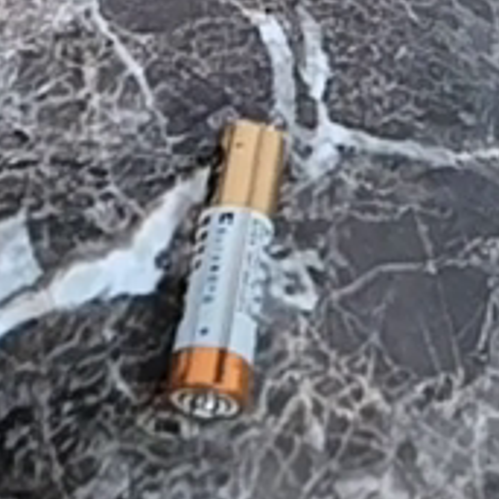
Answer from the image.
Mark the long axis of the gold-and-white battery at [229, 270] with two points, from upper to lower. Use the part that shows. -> [256, 122] and [204, 419]
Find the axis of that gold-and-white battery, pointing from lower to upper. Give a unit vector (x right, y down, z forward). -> (0.13, -0.82, 0.56)
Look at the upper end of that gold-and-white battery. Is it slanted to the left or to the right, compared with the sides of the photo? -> To the right
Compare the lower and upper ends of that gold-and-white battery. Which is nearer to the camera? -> The lower end
